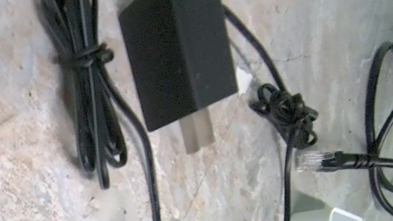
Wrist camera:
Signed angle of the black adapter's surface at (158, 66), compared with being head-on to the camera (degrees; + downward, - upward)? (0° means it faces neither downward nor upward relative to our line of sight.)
6
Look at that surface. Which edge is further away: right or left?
the left edge
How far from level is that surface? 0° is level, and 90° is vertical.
89°
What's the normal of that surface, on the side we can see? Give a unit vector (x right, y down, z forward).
x=-0.44, y=0.16, z=-0.88
